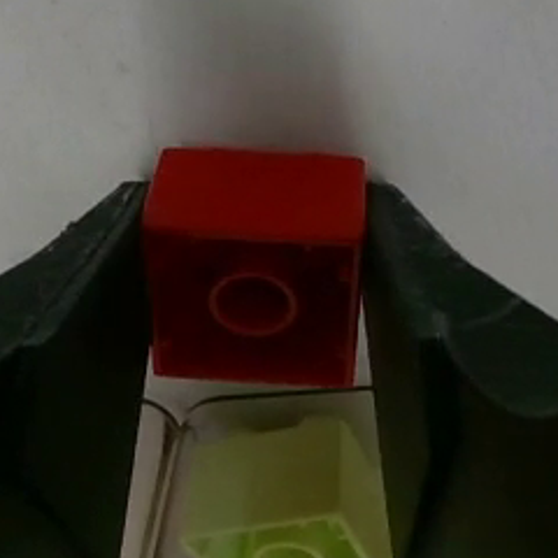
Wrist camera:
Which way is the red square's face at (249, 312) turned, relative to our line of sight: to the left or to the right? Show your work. Normal (right, down, forward): (-0.10, 0.64, -0.76)
Result: To the left.
